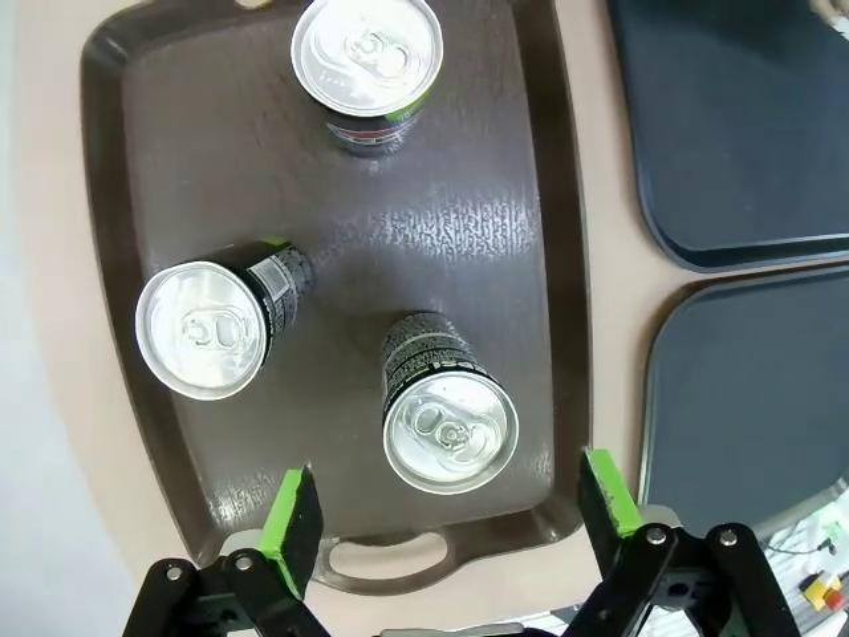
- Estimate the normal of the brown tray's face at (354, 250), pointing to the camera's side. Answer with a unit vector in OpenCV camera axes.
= x=0.09, y=0.22, z=-0.97
